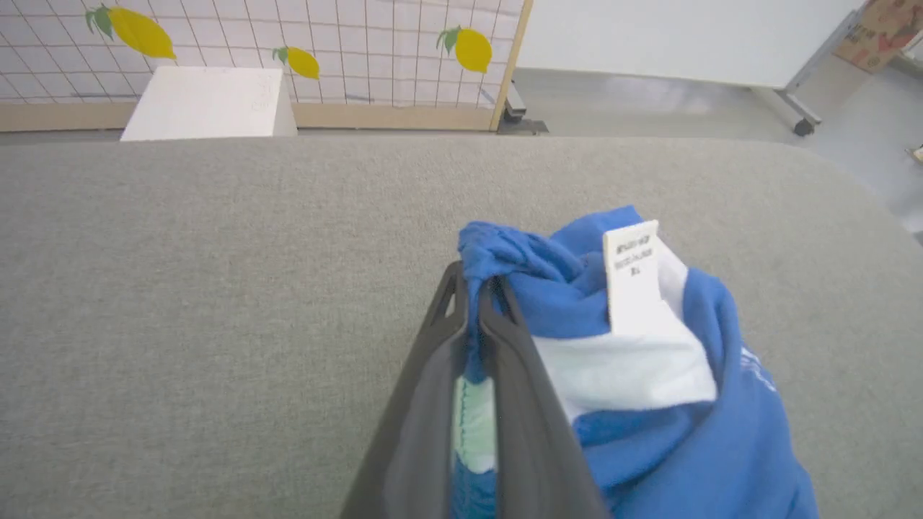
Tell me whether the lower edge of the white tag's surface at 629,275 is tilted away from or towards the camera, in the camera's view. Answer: away from the camera
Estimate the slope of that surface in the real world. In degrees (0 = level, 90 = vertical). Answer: 43°
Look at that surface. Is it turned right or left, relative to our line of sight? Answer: right
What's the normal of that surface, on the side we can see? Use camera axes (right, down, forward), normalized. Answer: x=0.52, y=0.08, z=-0.85
